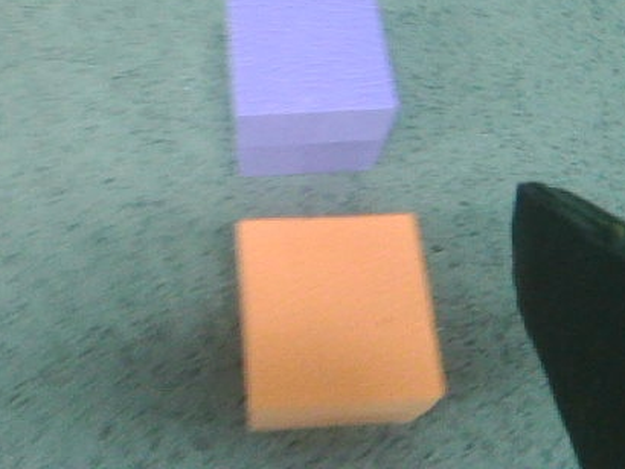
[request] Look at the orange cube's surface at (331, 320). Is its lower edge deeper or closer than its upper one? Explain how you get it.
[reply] Normal (right, down, forward): x=0.07, y=-0.32, z=-0.94
Result: closer
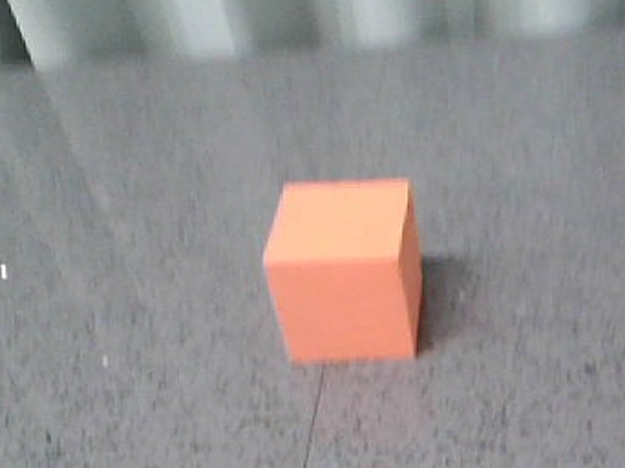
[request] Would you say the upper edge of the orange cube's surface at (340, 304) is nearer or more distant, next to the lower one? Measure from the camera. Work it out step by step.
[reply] Normal (right, down, forward): x=-0.12, y=0.60, z=-0.79
Result: nearer
